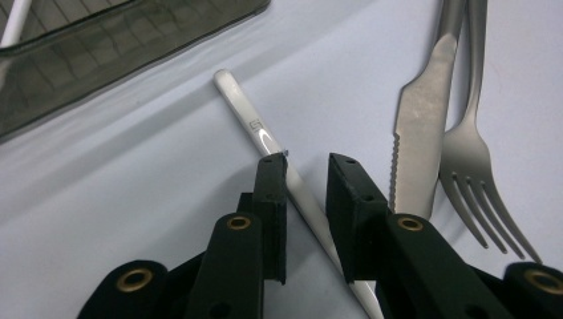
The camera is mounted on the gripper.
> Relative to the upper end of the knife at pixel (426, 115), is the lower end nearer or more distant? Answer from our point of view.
Nearer
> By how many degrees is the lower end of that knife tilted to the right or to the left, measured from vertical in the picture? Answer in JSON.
{"direction": "left", "degrees": 15}
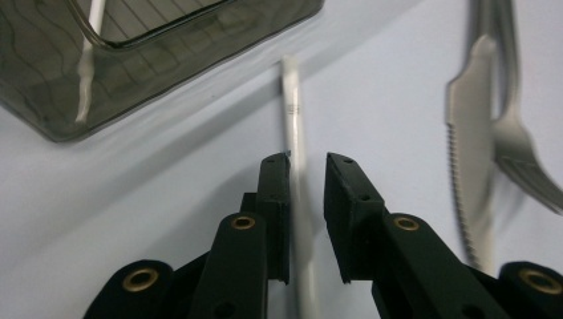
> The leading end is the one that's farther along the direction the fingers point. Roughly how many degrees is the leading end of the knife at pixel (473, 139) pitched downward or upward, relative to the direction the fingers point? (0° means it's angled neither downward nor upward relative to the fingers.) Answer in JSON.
{"direction": "up", "degrees": 48}
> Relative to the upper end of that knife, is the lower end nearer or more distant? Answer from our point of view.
Nearer
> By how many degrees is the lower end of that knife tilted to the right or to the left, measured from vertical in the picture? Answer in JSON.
{"direction": "left", "degrees": 2}
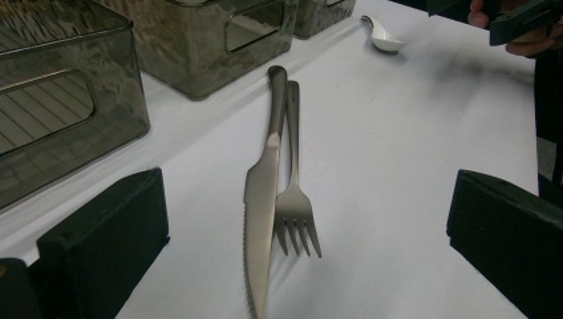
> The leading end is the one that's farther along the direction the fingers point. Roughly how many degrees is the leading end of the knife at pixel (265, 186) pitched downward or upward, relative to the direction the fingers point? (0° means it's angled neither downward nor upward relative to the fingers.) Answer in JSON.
{"direction": "up", "degrees": 29}
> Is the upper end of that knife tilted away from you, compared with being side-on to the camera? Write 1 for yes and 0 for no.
1
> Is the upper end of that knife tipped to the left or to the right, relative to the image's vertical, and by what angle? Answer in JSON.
{"direction": "right", "degrees": 9}
